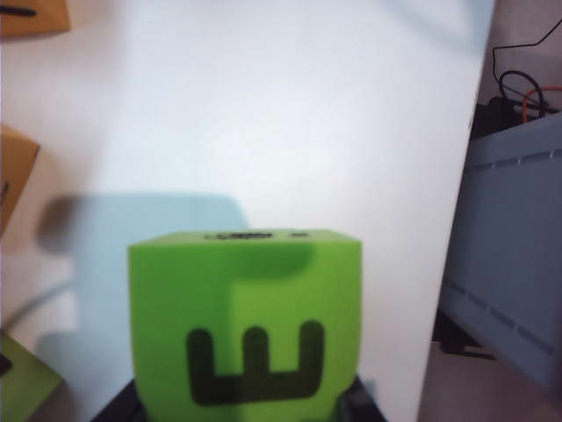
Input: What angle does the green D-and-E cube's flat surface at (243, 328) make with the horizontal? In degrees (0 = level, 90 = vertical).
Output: 4°
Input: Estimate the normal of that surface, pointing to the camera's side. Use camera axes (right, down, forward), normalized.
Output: x=0.06, y=0.02, z=-1.00
